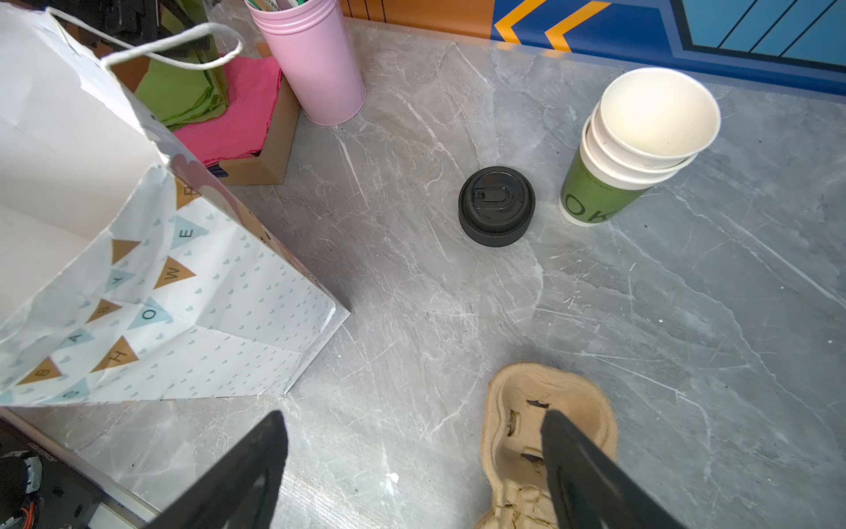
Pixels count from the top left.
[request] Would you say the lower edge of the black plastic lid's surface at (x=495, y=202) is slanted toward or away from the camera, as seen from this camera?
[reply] toward
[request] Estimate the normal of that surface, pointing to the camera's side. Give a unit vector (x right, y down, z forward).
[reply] (-0.12, -0.29, -0.95)
